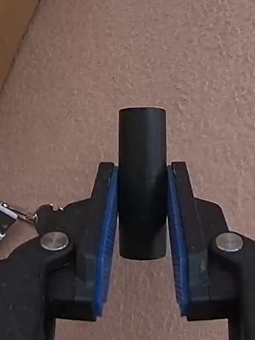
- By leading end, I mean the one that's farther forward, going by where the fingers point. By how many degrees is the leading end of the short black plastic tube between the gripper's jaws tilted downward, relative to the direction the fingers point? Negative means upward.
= -67
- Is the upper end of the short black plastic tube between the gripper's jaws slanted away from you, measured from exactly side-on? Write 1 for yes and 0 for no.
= 0
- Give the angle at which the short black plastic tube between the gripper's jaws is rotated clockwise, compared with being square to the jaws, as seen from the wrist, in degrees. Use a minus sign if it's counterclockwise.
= -1
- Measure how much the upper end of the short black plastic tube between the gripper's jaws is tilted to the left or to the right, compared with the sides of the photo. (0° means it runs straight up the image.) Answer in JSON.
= {"direction": "none", "degrees": 0}
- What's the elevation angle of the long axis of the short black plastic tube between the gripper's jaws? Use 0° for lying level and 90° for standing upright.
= 12 deg
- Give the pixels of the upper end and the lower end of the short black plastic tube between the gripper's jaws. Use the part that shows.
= 141,107 and 142,260
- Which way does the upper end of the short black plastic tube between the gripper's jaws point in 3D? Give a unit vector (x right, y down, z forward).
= x=-0.01, y=-0.99, z=-0.10
